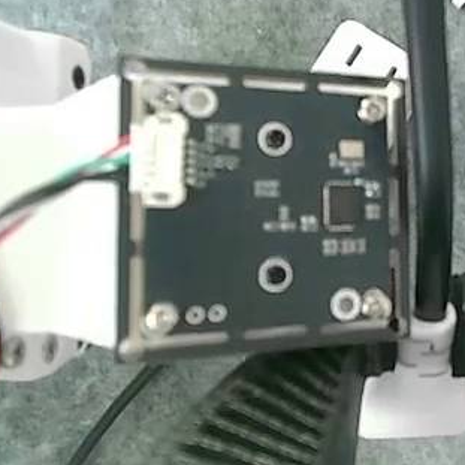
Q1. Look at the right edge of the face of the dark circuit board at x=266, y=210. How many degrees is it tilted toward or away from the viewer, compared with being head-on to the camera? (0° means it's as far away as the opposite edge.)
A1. 11 deg away from the viewer

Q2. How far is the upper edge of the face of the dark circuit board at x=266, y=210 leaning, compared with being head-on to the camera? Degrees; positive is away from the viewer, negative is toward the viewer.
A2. -2

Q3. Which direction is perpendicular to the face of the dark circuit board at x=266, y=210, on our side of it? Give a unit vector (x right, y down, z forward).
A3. x=0.15, y=0.06, z=-0.99

